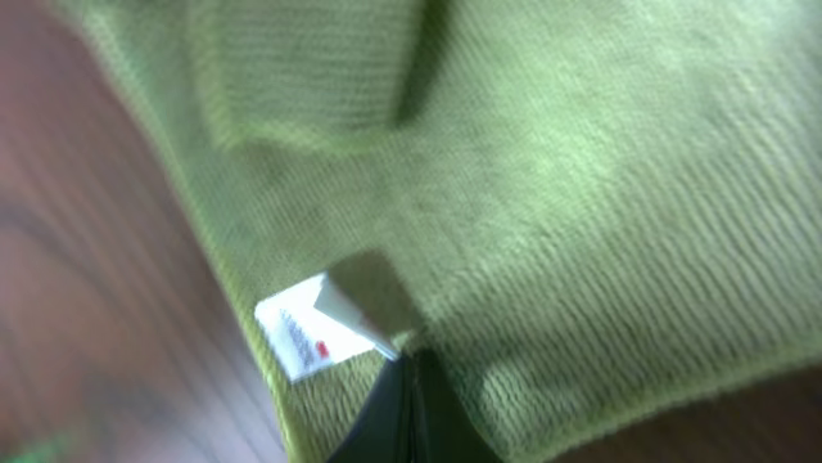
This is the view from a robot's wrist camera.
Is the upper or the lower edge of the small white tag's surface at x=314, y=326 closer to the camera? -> Upper
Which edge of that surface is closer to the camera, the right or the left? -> Right
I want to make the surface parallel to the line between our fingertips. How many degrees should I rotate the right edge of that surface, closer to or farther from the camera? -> Turn it 18 deg farther from the camera
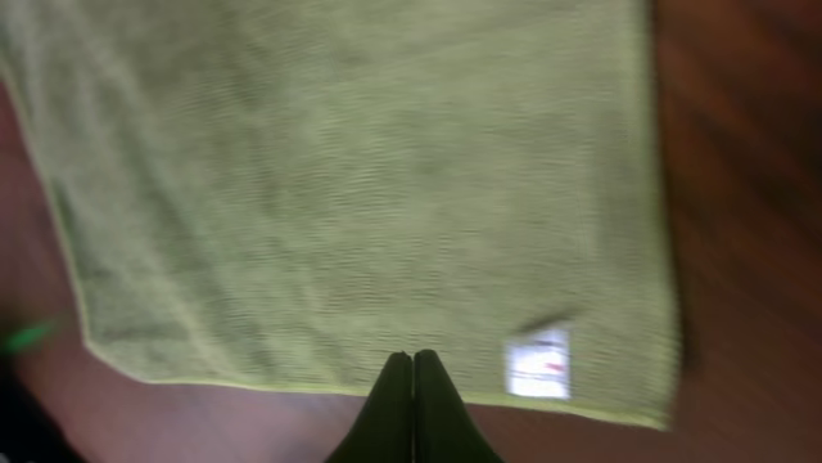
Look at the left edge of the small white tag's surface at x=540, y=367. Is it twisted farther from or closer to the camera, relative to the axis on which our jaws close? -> Farther
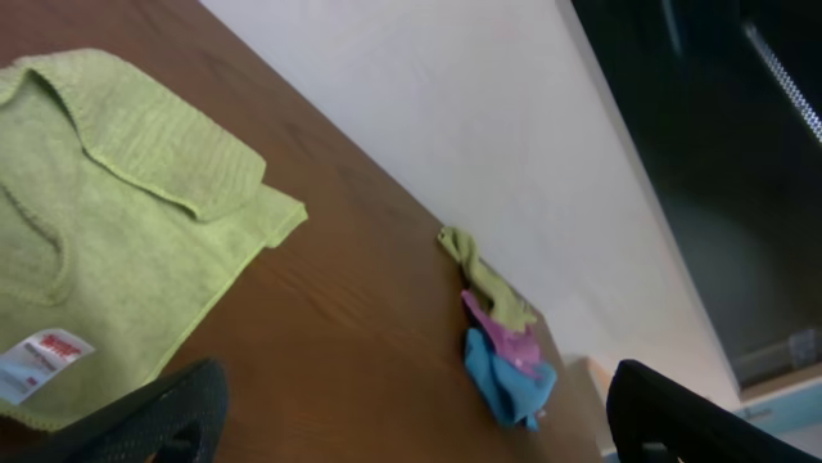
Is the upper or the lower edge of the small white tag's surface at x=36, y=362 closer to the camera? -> Lower
